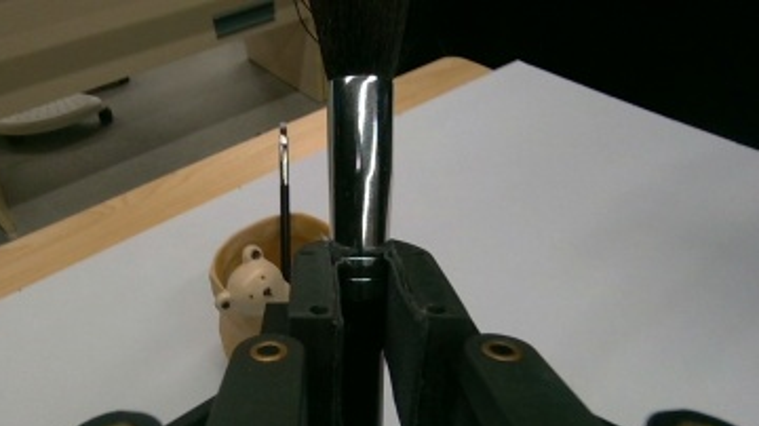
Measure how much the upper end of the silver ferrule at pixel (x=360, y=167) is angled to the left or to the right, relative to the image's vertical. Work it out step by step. Ends: upper (x=362, y=76); lower (x=357, y=252)
Result: 2 degrees to the right
